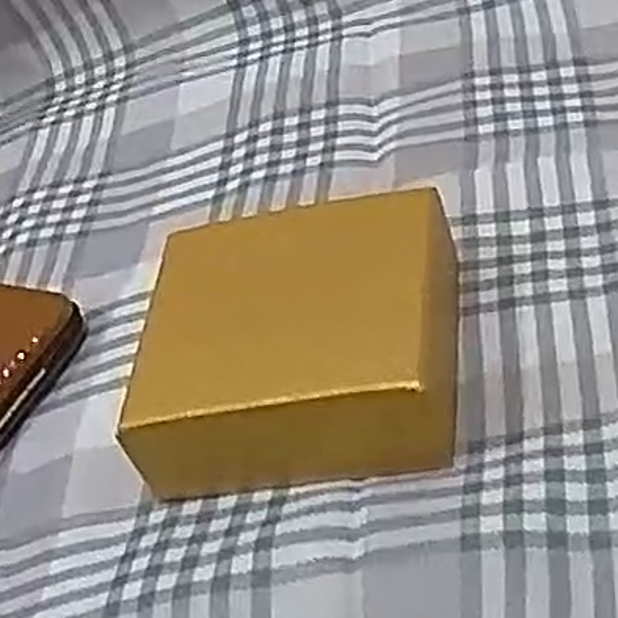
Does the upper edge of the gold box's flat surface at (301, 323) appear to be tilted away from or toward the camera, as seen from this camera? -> away from the camera
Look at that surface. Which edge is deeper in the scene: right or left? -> the left edge
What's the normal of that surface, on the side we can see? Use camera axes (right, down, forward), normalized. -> (-0.29, -0.71, -0.65)
